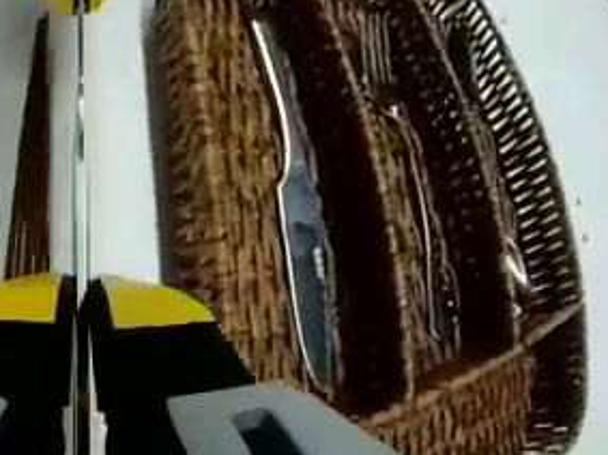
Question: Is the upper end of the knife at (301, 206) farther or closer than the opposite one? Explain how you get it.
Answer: Ends: upper (264, 17); lower (312, 396)
Axis, lower to upper (right, down, forward): x=-0.15, y=-0.96, z=0.22
Result: farther

